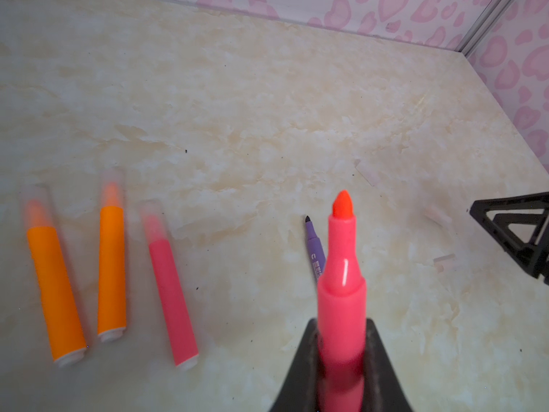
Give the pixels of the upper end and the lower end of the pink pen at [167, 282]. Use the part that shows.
[148, 200] and [188, 368]

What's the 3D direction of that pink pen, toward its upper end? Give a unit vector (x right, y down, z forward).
[-0.38, -0.83, 0.41]

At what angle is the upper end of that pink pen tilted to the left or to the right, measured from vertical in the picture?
13° to the left.

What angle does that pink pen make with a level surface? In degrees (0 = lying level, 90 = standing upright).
3°.

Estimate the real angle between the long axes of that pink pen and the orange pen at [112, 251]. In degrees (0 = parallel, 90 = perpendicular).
8°.

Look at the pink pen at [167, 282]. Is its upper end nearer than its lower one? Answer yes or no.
No.

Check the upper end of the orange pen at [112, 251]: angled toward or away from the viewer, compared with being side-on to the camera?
Away from the viewer.

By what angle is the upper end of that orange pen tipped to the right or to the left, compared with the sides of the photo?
1° to the right.

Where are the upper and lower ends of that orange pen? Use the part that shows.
[113, 168] and [110, 340]

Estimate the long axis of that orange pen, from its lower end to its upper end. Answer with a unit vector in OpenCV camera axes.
[-0.24, -0.87, 0.43]

